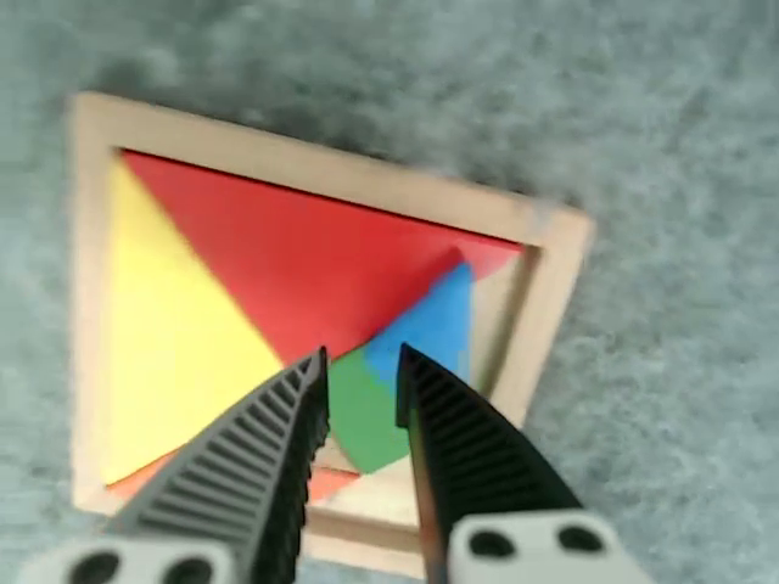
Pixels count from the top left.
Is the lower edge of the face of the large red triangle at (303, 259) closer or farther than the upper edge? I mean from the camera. farther
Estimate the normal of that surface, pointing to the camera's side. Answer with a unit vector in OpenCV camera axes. [-0.03, 0.35, -0.94]
